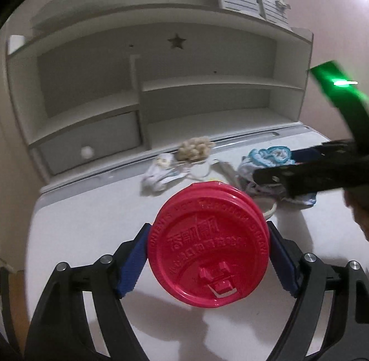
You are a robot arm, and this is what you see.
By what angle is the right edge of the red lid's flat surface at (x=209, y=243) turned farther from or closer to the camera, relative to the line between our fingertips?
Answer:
3 deg closer
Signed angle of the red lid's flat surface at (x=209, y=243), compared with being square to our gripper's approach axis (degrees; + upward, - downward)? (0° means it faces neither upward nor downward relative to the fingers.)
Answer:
15
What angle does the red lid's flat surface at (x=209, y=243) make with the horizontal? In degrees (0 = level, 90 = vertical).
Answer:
48 deg
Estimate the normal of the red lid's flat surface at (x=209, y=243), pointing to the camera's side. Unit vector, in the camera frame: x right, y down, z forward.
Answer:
(-0.16, 0.01, -0.99)
